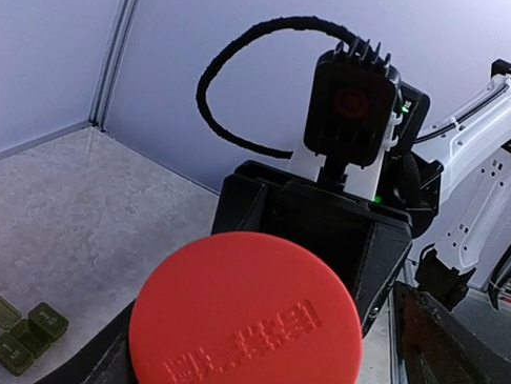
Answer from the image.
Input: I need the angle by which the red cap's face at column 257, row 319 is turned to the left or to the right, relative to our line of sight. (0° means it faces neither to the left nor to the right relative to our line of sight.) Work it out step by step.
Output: Normal (right, down, forward): x=-0.11, y=-0.39, z=-0.92
Result: 6° to the left
